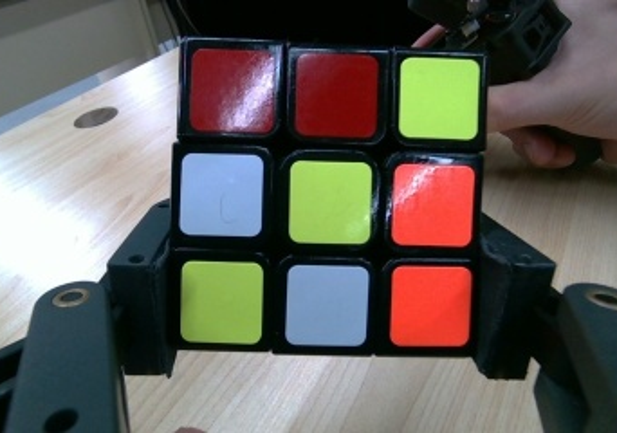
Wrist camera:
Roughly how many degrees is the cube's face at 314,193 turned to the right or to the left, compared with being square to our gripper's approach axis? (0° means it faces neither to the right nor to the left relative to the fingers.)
0°
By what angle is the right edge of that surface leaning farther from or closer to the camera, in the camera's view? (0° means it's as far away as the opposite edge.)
7° farther
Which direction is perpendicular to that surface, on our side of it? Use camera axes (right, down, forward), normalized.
(0.10, 0.03, -0.99)
